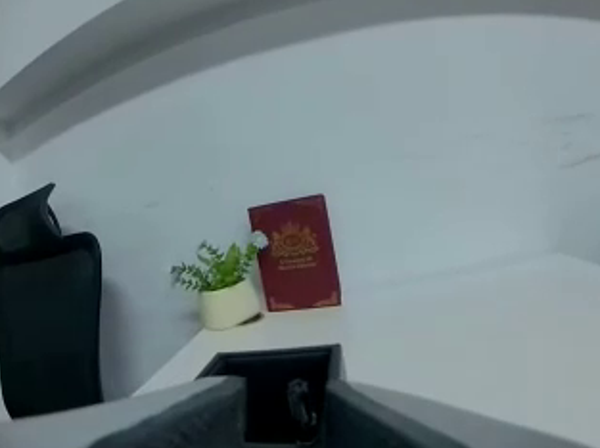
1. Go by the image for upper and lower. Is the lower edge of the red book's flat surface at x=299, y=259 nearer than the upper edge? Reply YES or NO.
NO
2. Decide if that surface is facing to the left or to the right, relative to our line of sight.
To the left.
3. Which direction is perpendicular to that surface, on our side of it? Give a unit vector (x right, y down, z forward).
x=-0.22, y=0.08, z=-0.97
